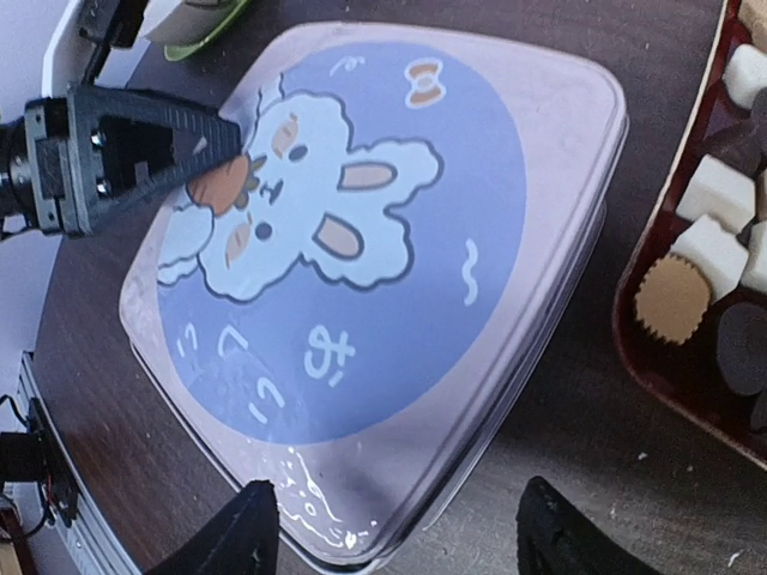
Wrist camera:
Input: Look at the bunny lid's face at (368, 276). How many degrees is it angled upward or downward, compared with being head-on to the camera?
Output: 18 degrees up
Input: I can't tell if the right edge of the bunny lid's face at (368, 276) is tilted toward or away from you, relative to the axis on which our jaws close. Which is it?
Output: toward
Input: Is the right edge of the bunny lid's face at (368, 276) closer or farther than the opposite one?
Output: closer
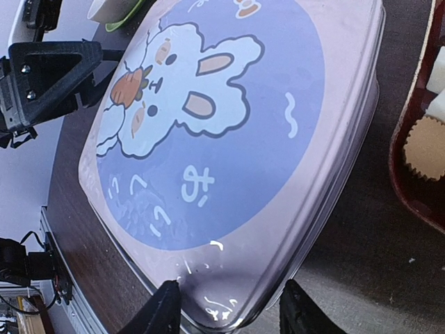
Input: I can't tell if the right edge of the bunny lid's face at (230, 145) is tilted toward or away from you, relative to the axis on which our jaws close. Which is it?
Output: toward
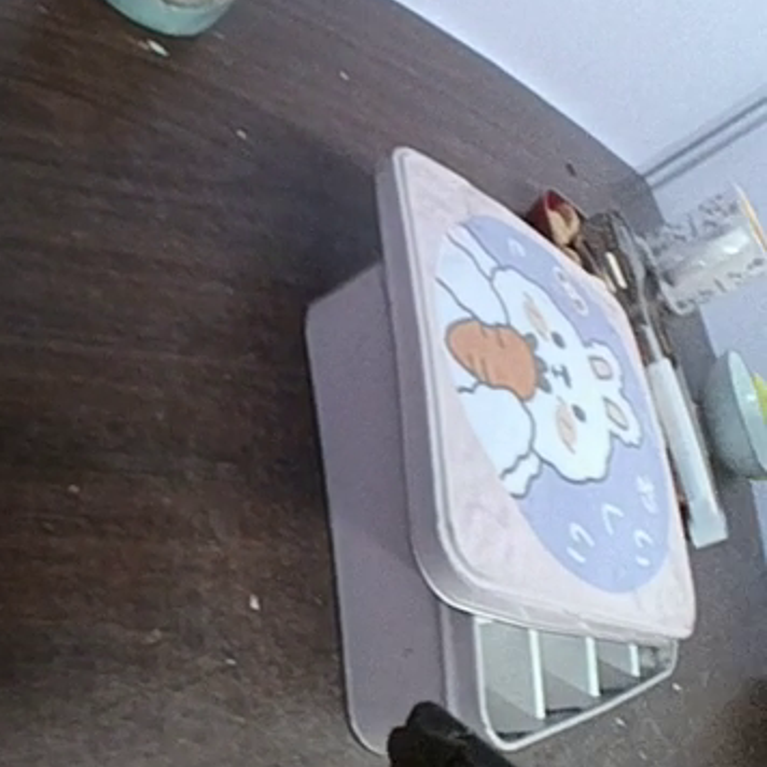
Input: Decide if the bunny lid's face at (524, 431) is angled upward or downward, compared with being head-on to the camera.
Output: up
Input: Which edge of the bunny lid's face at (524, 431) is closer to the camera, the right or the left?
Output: left
